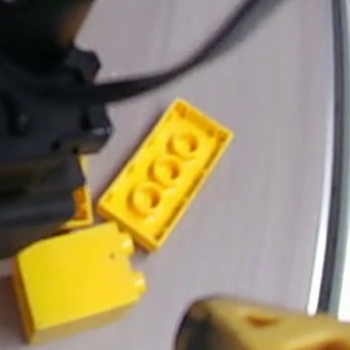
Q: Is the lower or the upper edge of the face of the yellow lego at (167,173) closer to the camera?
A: lower
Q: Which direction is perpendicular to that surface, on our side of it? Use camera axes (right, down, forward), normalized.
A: [0.27, -0.40, -0.88]
